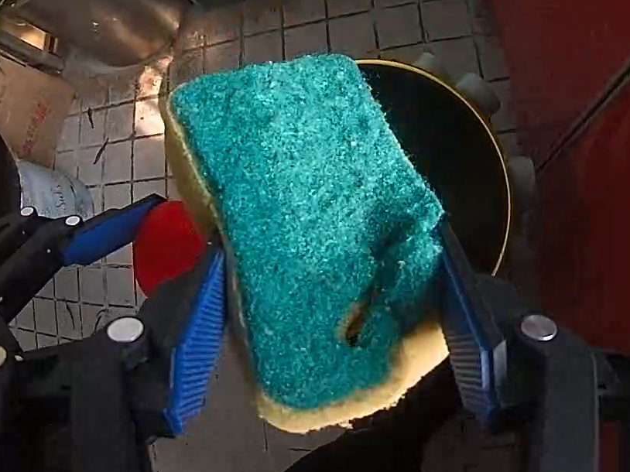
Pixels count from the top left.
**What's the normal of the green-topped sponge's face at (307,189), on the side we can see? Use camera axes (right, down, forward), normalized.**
[0.10, -0.31, -0.95]

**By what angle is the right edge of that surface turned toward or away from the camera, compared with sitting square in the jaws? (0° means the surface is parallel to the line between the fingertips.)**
away by 7°

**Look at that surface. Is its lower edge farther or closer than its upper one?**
closer

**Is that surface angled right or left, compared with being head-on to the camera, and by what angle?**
right by 5°

